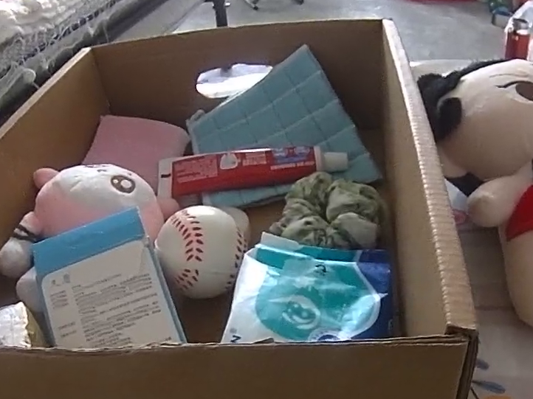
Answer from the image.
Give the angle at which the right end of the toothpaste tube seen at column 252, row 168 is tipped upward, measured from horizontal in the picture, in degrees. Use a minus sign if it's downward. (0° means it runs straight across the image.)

8

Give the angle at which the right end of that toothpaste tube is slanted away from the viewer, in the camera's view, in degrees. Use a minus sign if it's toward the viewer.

-4

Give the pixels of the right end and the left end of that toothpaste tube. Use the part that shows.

column 348, row 156 and column 157, row 183

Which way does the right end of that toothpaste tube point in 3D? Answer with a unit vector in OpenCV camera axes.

[0.99, -0.13, -0.05]

